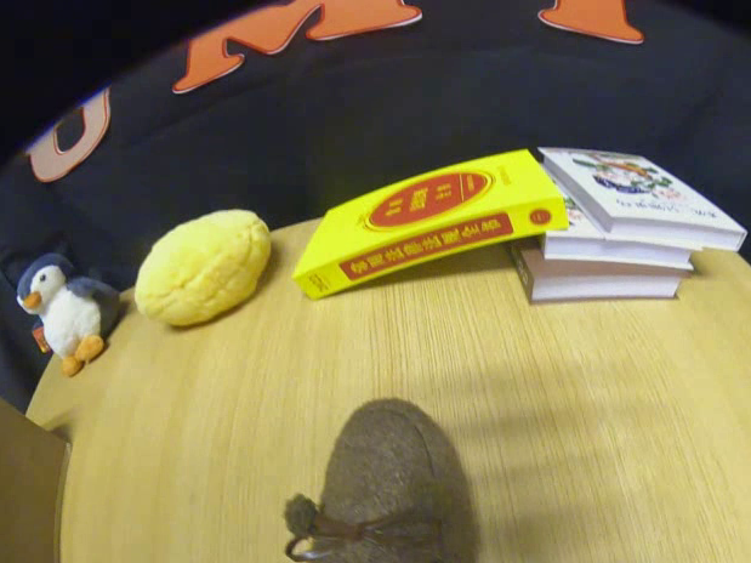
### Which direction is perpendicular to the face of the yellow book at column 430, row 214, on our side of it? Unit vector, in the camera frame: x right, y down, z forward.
x=-0.50, y=-0.71, z=-0.49

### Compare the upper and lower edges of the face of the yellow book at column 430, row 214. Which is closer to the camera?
lower

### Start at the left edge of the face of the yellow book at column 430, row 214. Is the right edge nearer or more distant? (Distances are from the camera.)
nearer

